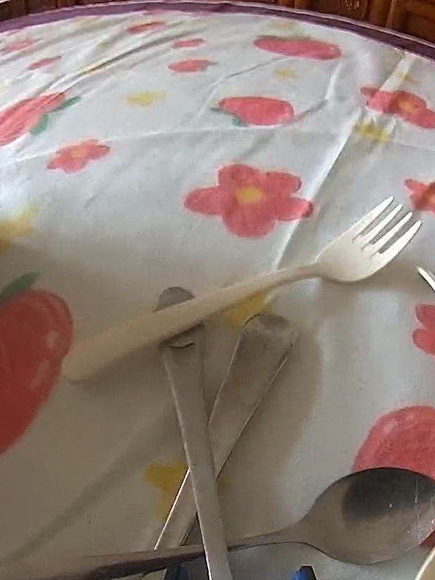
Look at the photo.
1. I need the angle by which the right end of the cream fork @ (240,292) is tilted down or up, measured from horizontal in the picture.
21 deg up.
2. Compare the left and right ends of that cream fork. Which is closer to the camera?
Left.
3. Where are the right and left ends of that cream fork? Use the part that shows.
(425,235) and (61,372)
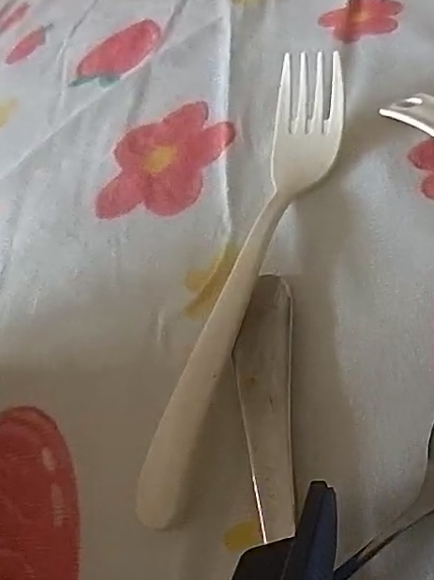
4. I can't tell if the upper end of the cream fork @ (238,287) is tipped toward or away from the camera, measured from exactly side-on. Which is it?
Away.
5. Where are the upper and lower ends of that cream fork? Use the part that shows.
(350,57) and (148,527)
